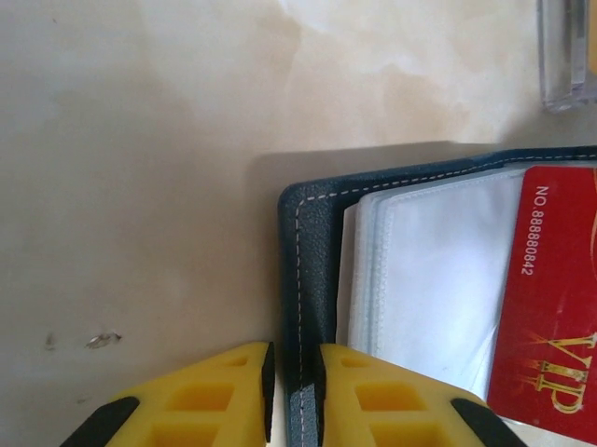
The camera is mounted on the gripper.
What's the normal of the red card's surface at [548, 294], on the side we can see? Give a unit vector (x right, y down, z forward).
x=-0.60, y=0.16, z=-0.78
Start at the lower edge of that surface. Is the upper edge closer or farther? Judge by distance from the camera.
Closer
